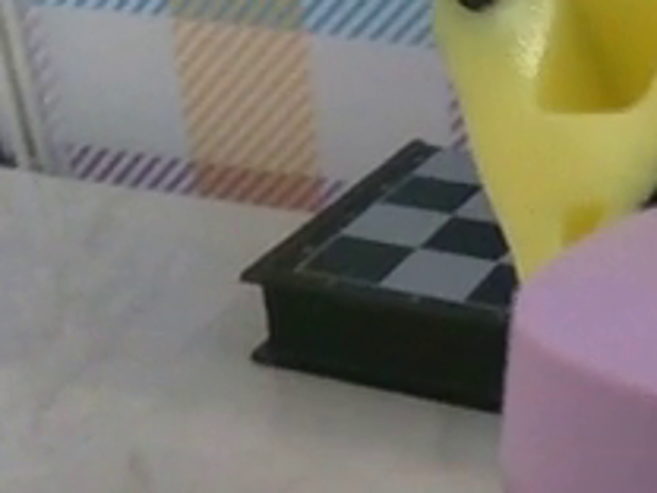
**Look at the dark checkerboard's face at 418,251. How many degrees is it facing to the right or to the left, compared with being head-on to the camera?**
Left by 5°.

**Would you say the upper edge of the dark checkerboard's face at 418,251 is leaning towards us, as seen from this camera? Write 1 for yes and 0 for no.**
0

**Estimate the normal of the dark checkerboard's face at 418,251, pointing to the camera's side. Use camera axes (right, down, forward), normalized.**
[-0.07, -0.90, -0.42]

